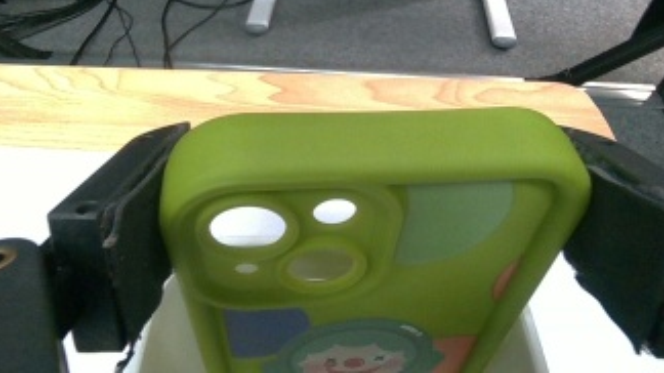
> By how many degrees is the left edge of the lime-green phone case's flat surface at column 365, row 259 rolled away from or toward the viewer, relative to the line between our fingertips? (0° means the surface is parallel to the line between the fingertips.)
toward by 4 degrees
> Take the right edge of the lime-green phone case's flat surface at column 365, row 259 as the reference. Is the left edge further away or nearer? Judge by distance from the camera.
nearer
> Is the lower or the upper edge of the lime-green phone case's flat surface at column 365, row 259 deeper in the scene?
lower
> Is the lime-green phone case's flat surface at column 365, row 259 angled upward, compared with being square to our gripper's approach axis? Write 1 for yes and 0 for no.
0
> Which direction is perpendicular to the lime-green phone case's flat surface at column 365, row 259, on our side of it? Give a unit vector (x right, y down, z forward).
(0.10, 0.66, -0.75)
